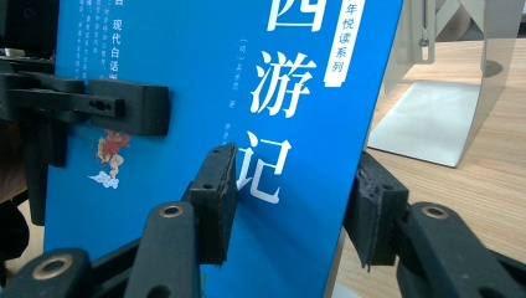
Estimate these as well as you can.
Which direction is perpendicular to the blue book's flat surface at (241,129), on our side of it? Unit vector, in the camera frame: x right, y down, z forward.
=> [-0.41, 0.06, -0.91]
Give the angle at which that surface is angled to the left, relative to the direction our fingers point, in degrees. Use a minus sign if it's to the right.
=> 25
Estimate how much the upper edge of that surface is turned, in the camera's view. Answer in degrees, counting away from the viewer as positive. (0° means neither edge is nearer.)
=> 0
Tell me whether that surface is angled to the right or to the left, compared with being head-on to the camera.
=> left
